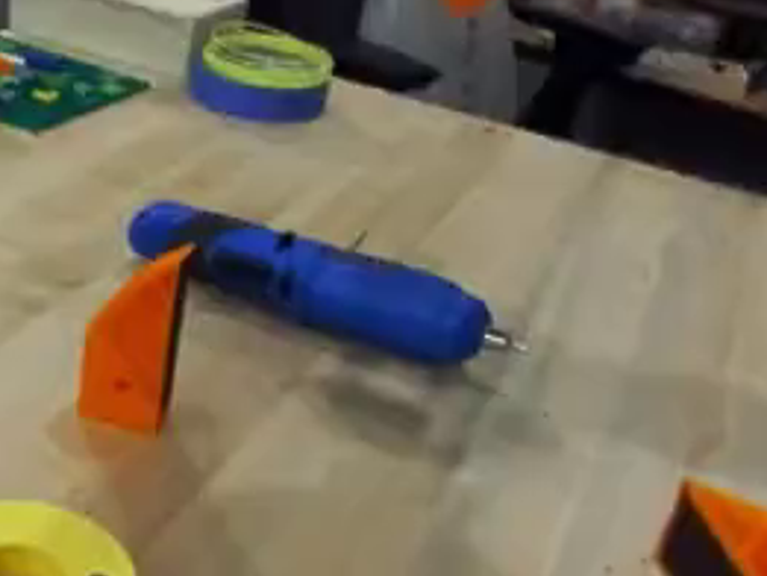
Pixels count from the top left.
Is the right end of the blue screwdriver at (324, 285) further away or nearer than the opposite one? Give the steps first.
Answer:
Ends: right (520, 357); left (133, 215)
Axis, left to right (right, down, forward): (0.91, 0.34, -0.21)
Result: Nearer
